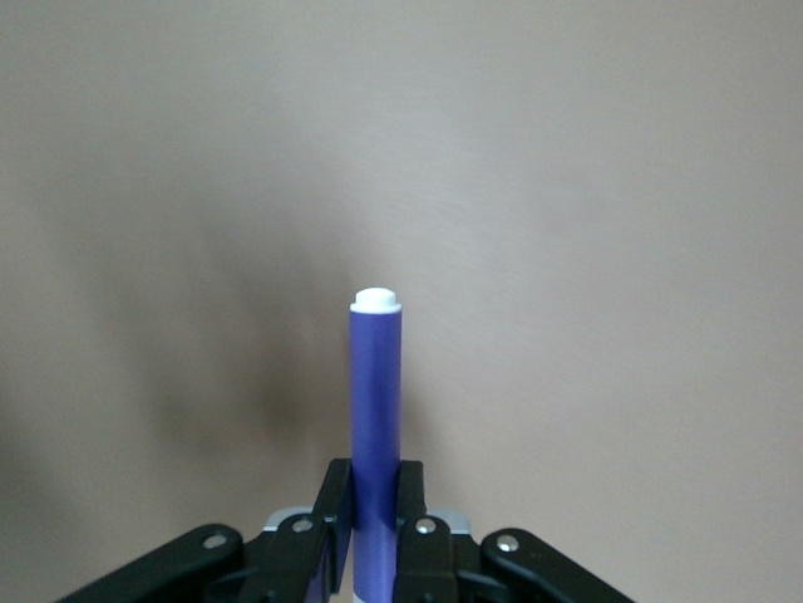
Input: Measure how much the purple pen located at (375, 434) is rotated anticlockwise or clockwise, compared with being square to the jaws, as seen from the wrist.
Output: 2° clockwise
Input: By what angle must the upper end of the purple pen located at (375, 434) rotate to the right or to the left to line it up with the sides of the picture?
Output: 0°
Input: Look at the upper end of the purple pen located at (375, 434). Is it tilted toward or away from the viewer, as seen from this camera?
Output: Toward
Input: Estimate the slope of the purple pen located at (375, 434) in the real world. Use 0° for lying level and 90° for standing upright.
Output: 1°
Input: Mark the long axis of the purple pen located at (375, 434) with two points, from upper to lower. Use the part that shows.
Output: (375, 288) and (374, 602)
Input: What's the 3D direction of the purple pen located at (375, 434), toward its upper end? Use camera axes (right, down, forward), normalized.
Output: [0.01, -0.99, -0.10]
